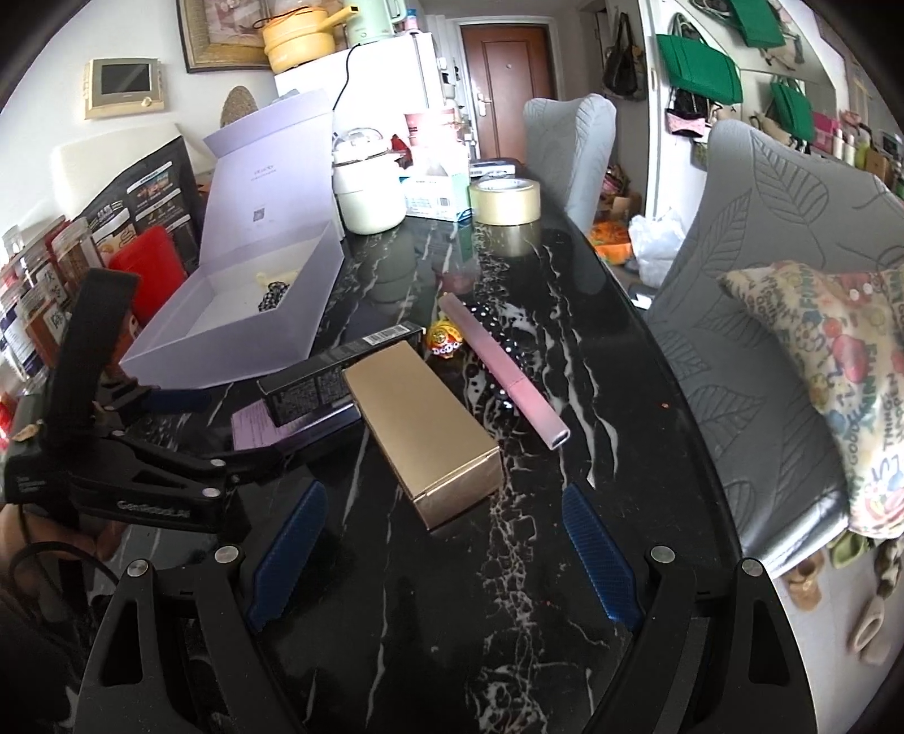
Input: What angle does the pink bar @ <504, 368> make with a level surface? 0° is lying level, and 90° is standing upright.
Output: 7 degrees
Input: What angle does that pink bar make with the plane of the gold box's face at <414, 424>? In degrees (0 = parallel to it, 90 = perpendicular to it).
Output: 8 degrees
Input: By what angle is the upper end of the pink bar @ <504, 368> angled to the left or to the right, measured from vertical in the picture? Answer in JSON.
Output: {"direction": "left", "degrees": 38}
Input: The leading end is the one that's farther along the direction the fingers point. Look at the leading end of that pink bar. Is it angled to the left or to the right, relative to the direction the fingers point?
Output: Left
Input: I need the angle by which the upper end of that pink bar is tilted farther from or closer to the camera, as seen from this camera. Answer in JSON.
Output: {"direction": "farther", "degrees": 35}
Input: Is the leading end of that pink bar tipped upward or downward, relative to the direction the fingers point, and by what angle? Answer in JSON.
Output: {"direction": "up", "degrees": 35}
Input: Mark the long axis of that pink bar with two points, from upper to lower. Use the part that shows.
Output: <443, 295> and <562, 444>
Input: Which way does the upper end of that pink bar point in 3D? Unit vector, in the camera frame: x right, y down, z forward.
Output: x=-0.44, y=-0.65, z=0.61
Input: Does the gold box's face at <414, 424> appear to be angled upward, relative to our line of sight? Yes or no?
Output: Yes
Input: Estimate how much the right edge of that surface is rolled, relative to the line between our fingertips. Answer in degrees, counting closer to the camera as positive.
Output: 10
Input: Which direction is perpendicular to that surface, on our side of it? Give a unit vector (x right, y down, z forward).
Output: x=-0.15, y=-0.73, z=-0.66
